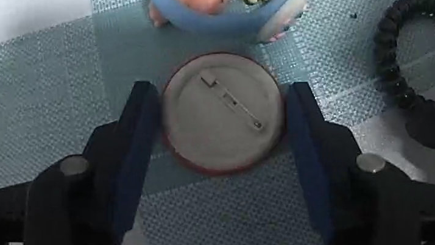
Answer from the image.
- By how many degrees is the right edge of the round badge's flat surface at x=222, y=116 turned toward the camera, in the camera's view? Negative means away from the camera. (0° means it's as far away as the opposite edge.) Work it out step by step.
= Normal (right, down, forward): [0.01, -0.12, -0.99]
Result: -1
